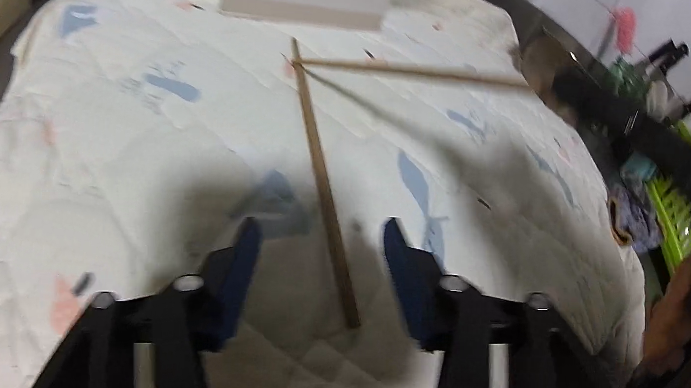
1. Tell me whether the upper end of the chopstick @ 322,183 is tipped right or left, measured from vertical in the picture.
Left.
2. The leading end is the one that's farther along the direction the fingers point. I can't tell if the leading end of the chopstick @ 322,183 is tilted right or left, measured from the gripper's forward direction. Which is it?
Left.
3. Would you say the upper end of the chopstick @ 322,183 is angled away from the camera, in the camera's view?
Yes.
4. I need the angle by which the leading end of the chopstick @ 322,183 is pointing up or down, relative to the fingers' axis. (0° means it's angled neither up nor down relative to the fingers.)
Up by 35 degrees.
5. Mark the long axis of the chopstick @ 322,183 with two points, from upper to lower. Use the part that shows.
293,37 and 353,328
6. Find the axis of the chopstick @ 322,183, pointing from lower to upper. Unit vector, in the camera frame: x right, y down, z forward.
x=-0.21, y=-0.85, z=0.49
